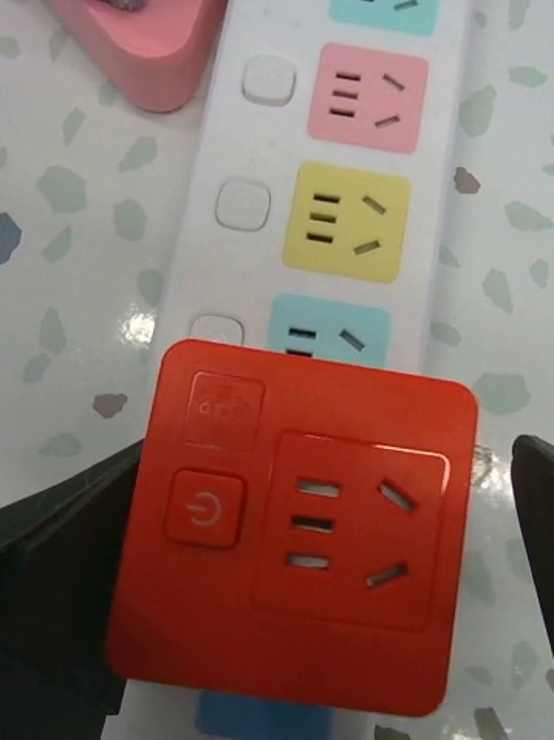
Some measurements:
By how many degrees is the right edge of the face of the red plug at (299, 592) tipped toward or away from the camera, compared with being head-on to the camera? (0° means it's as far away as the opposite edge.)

5 degrees toward the camera

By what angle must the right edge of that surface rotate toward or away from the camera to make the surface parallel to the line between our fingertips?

0 degrees

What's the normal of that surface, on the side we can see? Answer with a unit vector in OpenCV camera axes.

x=-0.12, y=-0.21, z=-0.97

